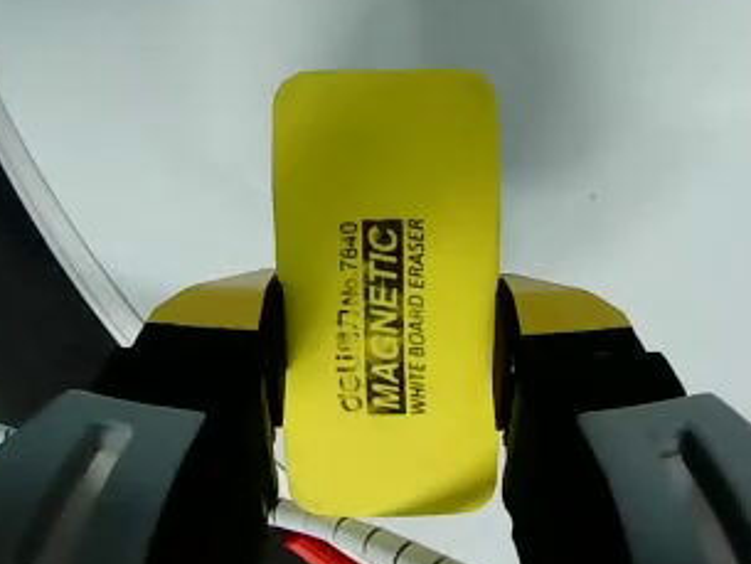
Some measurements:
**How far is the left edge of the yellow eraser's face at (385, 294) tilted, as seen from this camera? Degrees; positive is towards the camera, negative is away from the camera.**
-1

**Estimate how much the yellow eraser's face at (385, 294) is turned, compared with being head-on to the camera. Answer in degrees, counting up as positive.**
-12

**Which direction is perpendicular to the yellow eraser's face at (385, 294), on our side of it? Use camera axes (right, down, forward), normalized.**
[-0.04, 0.18, -0.98]

